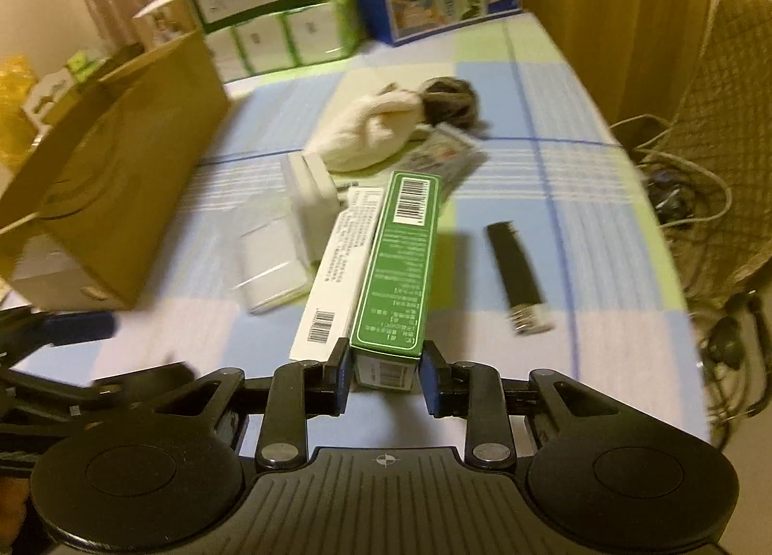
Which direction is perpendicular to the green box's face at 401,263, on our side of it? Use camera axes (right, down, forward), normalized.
[-0.04, -0.53, -0.85]

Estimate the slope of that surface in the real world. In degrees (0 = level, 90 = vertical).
7 deg.

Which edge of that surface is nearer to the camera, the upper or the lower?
The lower edge.

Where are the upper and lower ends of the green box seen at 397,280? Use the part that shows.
414,172 and 378,387

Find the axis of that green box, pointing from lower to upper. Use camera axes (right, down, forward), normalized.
[0.16, -0.85, 0.51]

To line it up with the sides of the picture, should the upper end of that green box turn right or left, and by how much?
Turn it 10 deg left.

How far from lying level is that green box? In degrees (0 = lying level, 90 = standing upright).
0 deg.

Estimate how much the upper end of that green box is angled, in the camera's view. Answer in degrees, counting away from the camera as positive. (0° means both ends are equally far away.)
34

